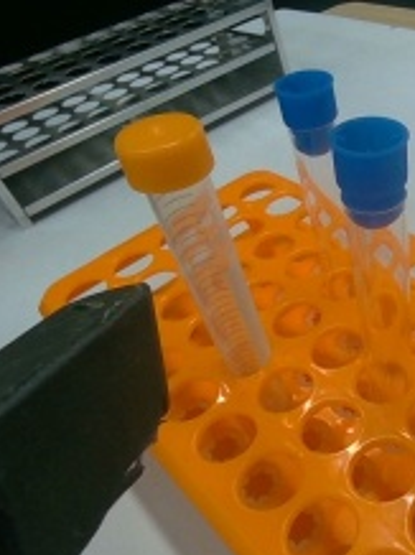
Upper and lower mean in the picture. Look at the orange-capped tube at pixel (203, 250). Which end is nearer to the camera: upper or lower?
The upper end
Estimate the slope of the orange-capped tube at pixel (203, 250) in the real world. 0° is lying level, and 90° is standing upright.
84°
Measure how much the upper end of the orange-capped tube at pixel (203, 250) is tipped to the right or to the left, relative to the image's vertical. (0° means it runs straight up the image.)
To the left by 22°
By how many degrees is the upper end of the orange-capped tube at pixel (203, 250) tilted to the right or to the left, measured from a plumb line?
To the right by 3°
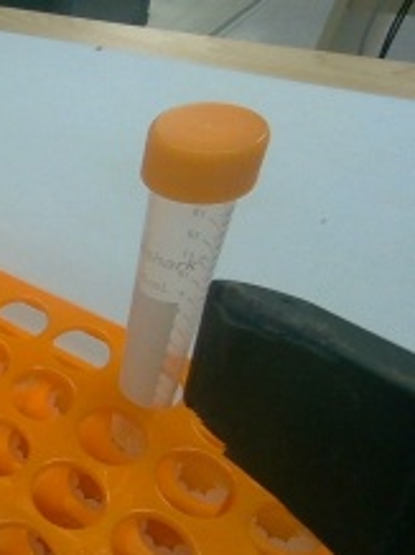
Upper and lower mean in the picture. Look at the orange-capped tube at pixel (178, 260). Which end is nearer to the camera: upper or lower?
The upper end
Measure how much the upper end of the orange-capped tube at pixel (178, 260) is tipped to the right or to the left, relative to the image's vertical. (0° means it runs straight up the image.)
To the right by 14°
